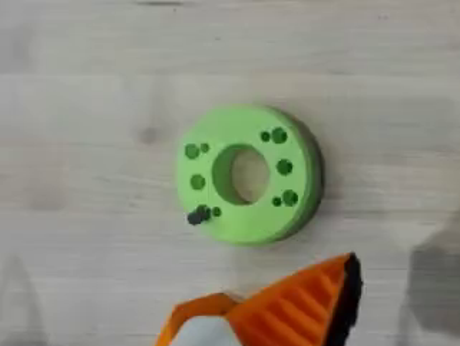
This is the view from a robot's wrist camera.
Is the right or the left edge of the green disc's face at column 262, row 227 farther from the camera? Left
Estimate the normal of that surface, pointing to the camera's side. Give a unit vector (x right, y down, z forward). (-0.50, -0.05, -0.87)
